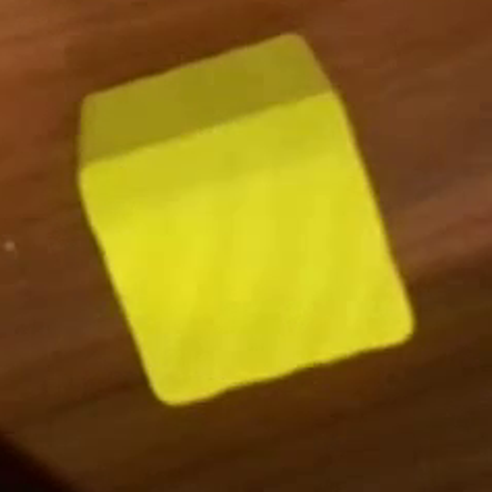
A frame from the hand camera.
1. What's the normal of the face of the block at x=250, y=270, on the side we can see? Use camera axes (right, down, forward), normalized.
(0.06, 0.30, -0.95)
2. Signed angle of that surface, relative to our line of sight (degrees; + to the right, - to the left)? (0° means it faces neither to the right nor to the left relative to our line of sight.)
4
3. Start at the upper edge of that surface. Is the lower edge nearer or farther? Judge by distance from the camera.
farther
